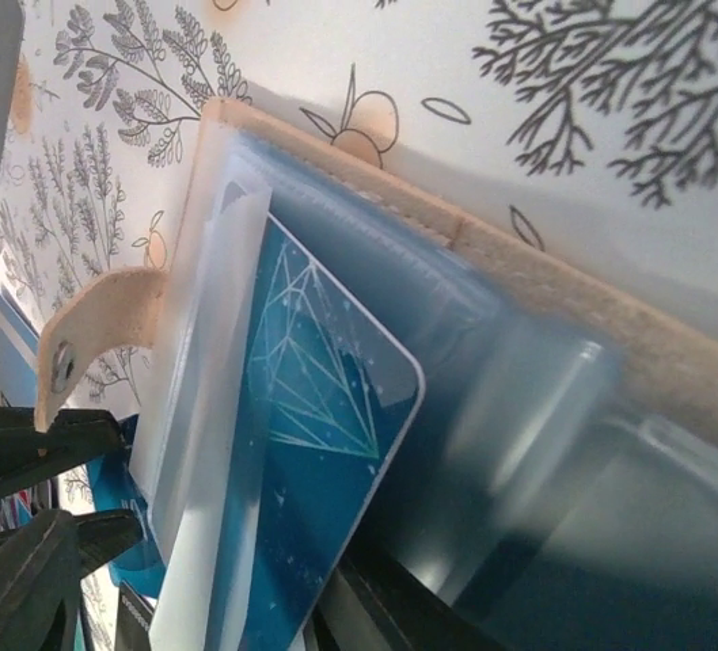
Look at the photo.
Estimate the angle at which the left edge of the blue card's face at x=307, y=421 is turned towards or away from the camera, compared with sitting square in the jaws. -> 57 degrees away from the camera.
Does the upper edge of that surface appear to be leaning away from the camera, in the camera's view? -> No.
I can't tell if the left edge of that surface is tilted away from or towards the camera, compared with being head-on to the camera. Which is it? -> Away from the camera.
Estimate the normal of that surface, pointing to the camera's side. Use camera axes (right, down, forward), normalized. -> x=-0.67, y=0.08, z=-0.74
